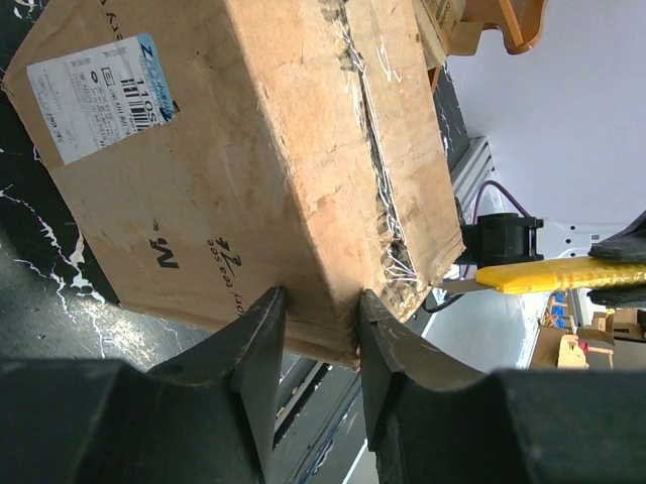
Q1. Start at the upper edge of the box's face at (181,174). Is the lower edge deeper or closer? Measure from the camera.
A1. Deeper

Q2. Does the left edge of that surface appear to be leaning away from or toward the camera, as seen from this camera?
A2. Away from the camera

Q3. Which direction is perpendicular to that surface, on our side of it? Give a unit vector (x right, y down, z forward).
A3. x=-0.60, y=0.42, z=-0.68

